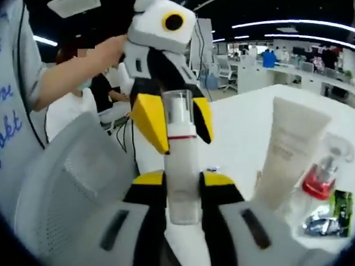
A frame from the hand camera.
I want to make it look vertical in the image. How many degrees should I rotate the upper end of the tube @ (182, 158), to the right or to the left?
Turn it to the right by 1°.
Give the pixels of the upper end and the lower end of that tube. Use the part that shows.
(180, 90) and (184, 224)
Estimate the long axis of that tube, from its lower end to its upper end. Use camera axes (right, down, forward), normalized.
x=-0.01, y=-1.00, z=0.08
